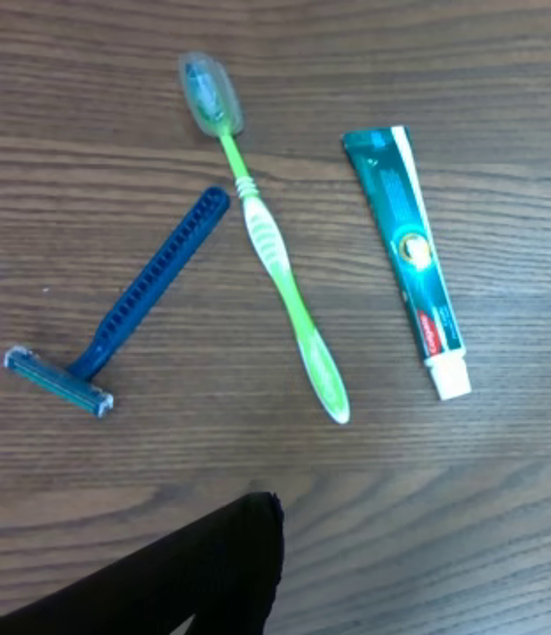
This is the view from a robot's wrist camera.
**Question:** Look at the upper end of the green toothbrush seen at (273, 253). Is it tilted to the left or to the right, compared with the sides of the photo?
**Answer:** Left

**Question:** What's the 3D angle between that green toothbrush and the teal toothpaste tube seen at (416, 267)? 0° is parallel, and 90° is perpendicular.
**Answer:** 7 deg

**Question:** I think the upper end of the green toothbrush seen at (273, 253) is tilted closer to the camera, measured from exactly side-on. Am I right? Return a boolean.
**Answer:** False

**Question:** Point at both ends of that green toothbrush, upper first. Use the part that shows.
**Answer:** (192, 52) and (343, 424)

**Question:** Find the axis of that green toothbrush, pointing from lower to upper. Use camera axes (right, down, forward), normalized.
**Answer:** (-0.34, -0.93, 0.14)

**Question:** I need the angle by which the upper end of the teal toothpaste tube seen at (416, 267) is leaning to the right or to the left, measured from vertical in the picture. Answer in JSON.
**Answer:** {"direction": "left", "degrees": 17}

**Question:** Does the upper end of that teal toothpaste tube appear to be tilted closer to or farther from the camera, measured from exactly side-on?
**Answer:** Farther

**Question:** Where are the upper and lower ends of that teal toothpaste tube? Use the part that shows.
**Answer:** (373, 127) and (456, 397)

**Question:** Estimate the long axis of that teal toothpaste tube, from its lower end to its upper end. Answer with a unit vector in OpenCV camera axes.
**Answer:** (-0.24, -0.95, 0.21)

